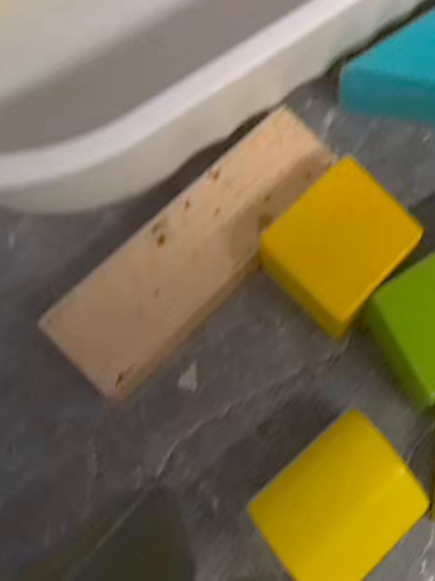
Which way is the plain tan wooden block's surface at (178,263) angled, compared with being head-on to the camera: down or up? Up.
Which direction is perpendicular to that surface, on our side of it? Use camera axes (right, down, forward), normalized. (-0.09, -0.21, -0.97)
